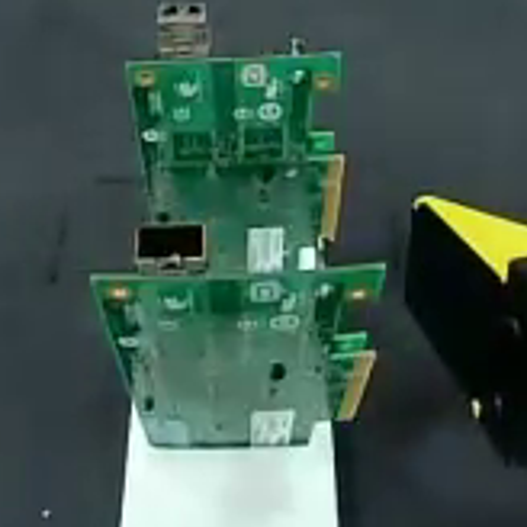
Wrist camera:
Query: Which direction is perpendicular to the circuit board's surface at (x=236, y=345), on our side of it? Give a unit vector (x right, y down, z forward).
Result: (0.05, 0.82, -0.57)
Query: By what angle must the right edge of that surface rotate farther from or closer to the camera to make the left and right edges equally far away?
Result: turn it closer to the camera by 2°
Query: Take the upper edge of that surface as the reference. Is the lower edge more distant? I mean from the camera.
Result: yes
